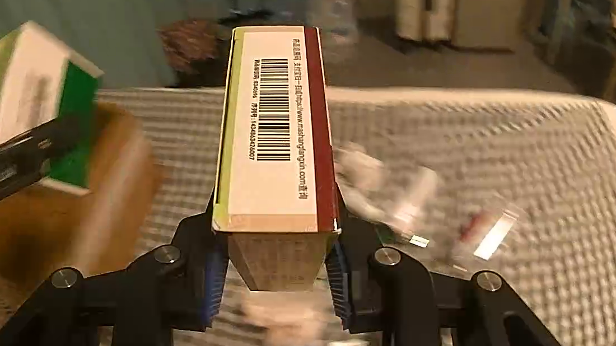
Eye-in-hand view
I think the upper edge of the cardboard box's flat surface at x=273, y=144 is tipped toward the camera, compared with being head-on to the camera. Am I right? No.
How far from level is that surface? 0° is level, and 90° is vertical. 14°.
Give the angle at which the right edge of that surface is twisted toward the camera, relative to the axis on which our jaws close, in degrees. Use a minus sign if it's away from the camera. 3
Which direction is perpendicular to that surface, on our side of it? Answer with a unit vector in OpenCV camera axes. [0.02, -0.41, -0.91]
